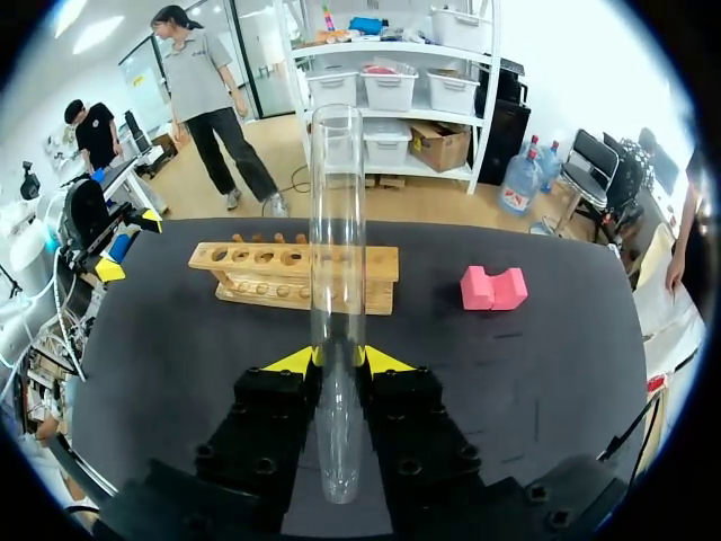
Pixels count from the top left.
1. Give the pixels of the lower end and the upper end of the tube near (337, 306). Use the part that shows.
(343, 503) and (335, 105)
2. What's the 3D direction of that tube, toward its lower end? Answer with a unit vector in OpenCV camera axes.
(0.02, 1.00, -0.07)
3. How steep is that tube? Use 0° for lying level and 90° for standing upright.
30°.
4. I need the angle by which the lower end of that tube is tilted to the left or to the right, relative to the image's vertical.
Right by 1°.
